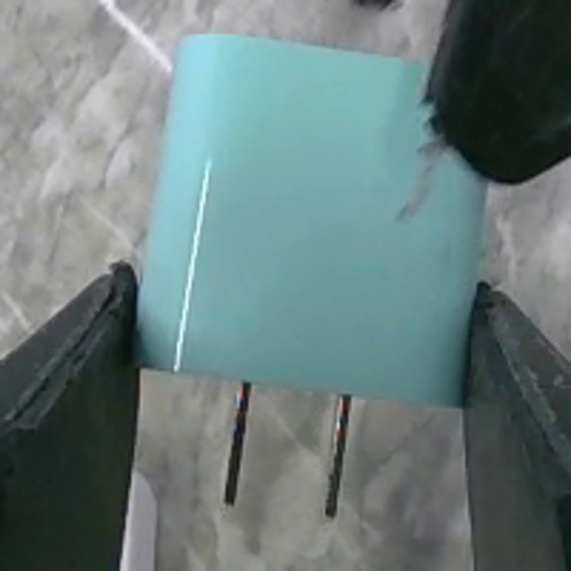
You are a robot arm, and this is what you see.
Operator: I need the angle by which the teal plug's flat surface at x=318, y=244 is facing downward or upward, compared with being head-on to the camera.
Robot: 5° upward.
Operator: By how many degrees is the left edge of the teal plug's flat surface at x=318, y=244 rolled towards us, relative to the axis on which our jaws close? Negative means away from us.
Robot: 6
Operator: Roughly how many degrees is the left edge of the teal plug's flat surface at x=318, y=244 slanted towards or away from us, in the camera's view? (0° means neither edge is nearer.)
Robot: 4° towards us.
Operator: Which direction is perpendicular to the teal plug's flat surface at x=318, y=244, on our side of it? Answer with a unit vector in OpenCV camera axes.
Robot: (0.04, -0.06, -1.00)
